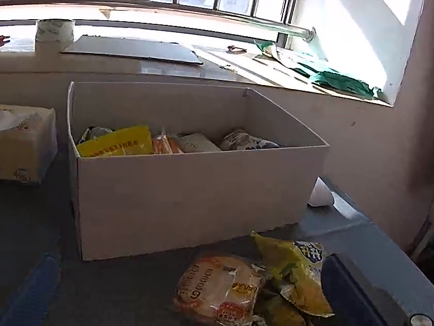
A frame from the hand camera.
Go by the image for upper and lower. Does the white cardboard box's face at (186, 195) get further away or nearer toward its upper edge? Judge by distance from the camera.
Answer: Nearer
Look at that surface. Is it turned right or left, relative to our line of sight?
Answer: Right
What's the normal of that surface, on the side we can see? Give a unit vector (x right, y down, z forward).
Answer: (0.44, 0.52, -0.73)
